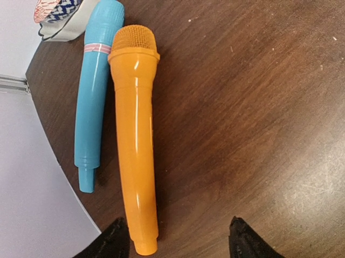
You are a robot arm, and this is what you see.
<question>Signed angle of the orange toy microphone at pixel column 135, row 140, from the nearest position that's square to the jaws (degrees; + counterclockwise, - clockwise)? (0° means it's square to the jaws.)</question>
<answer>2</answer>
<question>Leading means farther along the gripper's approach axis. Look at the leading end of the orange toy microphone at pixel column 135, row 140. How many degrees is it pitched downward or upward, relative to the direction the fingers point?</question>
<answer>71° upward.</answer>
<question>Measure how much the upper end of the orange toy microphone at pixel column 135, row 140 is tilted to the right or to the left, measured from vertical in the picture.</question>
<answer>4° to the left.</answer>
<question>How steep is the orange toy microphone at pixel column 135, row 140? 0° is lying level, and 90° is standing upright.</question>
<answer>5°.</answer>
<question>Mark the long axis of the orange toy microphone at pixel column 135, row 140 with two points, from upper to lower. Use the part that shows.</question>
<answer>column 133, row 25 and column 148, row 255</answer>
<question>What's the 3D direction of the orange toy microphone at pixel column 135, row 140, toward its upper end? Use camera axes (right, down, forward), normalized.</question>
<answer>(-0.04, -1.00, -0.07)</answer>
